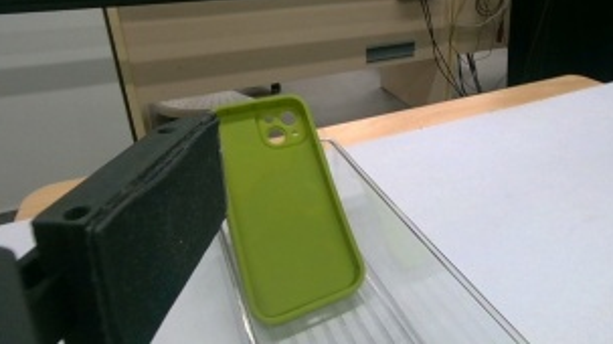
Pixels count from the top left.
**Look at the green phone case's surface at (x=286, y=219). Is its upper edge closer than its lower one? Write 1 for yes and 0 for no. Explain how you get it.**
Normal (right, down, forward): x=0.08, y=-0.36, z=-0.93
Result: 0

